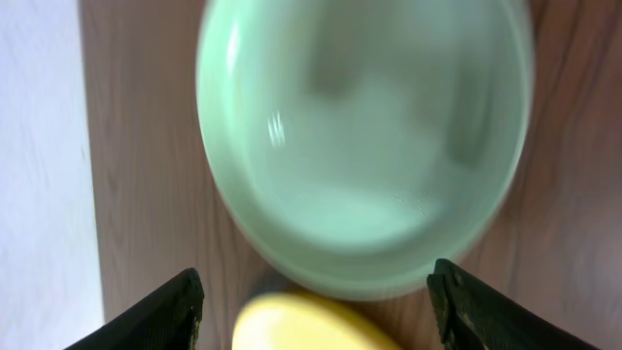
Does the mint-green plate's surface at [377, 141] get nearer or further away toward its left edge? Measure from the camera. Further away.
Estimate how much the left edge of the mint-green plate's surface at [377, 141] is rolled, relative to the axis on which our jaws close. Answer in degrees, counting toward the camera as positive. -35
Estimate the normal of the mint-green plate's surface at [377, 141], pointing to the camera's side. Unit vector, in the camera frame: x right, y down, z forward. x=-0.58, y=0.19, z=-0.79
